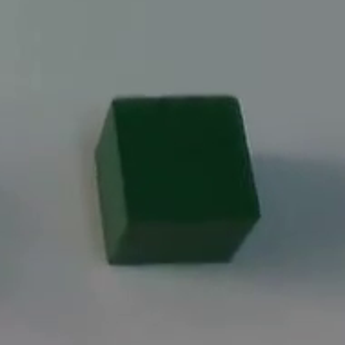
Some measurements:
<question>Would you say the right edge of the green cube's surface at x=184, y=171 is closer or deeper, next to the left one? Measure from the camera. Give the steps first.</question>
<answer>Normal (right, down, forward): x=0.18, y=-0.38, z=-0.91
Result: Deeper.</answer>
